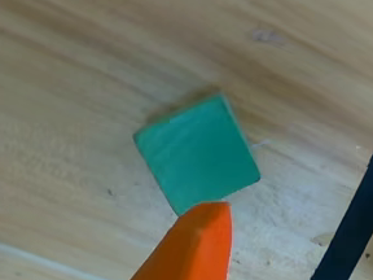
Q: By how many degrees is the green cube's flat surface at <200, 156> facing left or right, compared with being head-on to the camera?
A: 3 degrees left
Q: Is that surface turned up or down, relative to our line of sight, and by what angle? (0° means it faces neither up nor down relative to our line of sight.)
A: 10 degrees down
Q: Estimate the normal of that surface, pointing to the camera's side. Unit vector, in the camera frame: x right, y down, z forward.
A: [-0.08, 0.14, -0.99]
